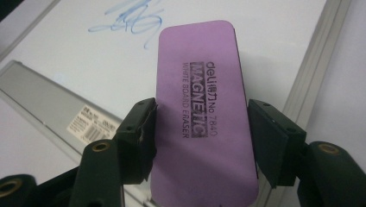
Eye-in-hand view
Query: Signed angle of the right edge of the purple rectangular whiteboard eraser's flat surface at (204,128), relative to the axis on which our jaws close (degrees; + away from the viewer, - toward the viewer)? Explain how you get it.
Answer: Normal (right, down, forward): x=-0.18, y=-0.36, z=-0.91
Line between the fingertips: x=1.00, y=0.01, z=0.01
Result: -11
